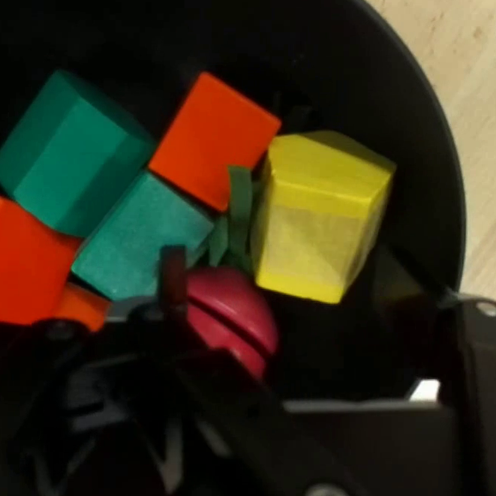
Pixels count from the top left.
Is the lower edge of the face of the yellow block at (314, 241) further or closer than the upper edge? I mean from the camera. further
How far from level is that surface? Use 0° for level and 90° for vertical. 12 deg
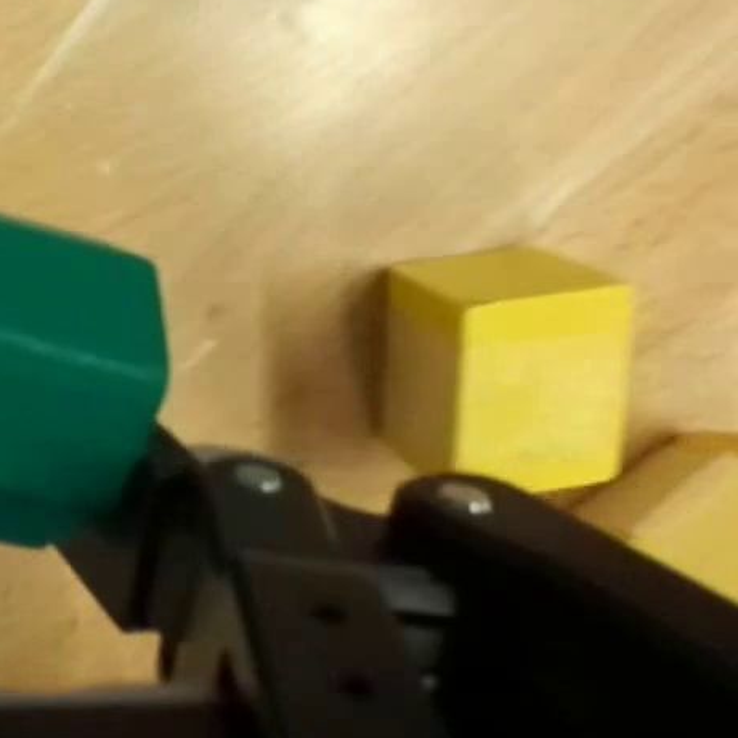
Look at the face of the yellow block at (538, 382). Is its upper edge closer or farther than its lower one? closer
